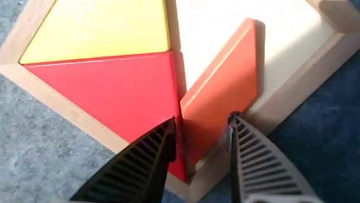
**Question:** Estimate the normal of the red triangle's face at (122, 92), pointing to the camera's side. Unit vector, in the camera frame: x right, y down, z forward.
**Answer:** (-0.09, 0.38, -0.92)

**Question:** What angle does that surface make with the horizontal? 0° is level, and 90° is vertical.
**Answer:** 1°

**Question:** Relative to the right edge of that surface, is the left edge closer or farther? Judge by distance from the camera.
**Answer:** Farther

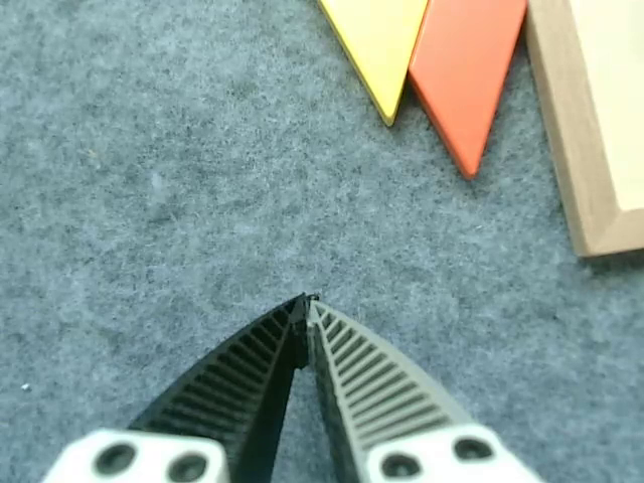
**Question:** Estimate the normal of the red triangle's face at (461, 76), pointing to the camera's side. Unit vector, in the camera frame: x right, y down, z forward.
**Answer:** (-0.13, -0.04, -0.99)

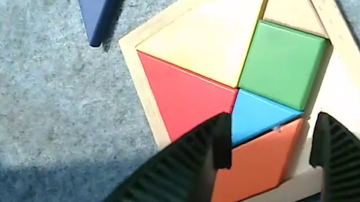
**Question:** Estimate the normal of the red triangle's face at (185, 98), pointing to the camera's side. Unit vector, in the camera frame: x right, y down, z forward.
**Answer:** (-0.56, 0.10, -0.82)

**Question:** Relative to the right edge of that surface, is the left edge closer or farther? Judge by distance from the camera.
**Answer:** Farther

